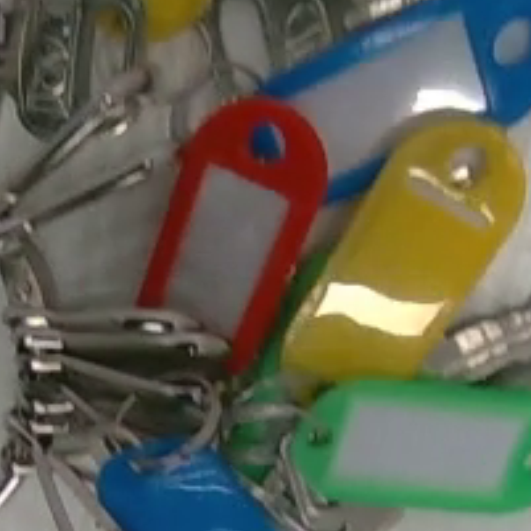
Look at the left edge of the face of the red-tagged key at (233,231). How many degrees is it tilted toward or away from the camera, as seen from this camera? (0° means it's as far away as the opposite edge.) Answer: 20° away from the camera
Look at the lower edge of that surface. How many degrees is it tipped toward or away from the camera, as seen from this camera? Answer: 18° away from the camera
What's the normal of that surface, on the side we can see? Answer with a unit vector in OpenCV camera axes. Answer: (-0.31, 0.31, -0.90)
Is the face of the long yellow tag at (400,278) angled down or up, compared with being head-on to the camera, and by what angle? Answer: 5° down
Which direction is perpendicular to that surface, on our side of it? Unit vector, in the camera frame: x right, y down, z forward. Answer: (0.06, 0.07, -1.00)
